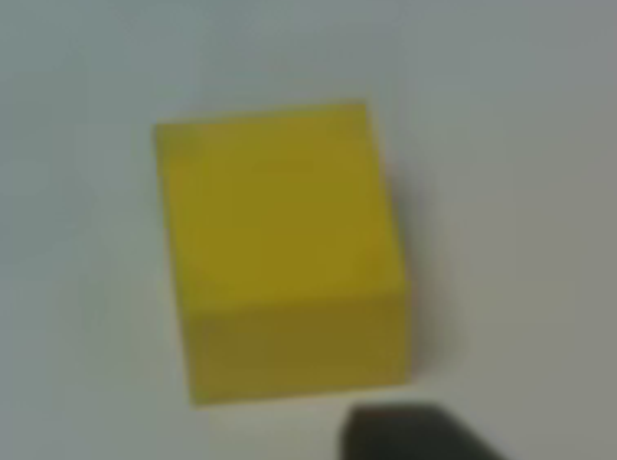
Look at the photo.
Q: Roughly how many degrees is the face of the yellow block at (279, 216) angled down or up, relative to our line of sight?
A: 30 degrees up
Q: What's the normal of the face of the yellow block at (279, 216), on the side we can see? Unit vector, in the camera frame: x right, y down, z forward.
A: (-0.01, -0.50, -0.87)
